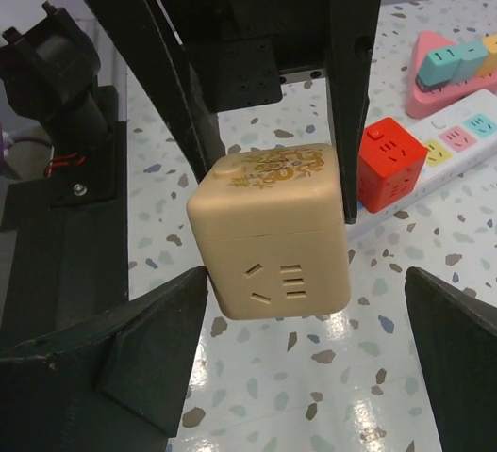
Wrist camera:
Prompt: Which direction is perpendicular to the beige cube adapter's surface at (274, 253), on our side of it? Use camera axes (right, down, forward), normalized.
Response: (-0.17, 0.50, -0.85)

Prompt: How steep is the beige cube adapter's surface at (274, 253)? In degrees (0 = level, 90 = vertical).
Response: 63°

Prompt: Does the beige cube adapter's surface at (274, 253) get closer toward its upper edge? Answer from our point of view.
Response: yes

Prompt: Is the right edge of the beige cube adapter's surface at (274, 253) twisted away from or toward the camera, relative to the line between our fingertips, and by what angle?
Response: 1° toward the camera

